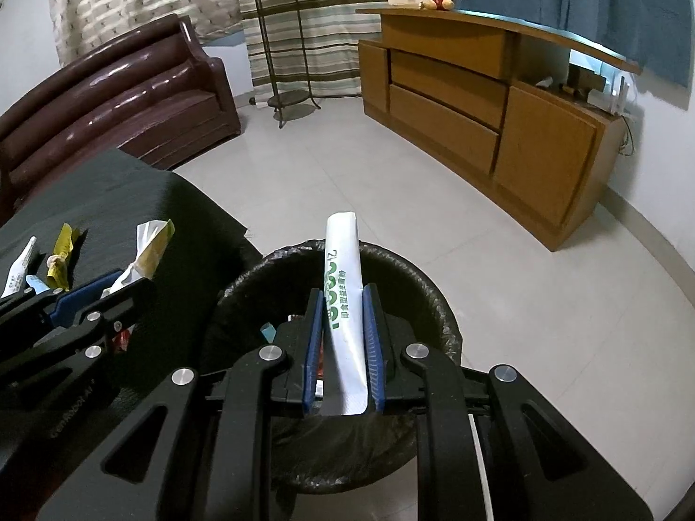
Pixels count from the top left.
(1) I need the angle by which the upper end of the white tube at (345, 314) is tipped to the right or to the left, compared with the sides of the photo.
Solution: Left by 3 deg
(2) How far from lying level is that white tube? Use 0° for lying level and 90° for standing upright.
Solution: 4 deg
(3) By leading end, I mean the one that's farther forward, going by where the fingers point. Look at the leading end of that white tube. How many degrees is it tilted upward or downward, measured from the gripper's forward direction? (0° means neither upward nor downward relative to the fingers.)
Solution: Up by 33 deg
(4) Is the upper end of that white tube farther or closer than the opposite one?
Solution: Farther
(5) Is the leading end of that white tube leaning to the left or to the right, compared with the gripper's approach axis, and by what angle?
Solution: Left by 3 deg
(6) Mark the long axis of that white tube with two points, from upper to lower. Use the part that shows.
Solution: (339, 212) and (351, 414)
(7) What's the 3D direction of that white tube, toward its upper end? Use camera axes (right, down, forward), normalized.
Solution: x=-0.06, y=-0.81, z=0.58
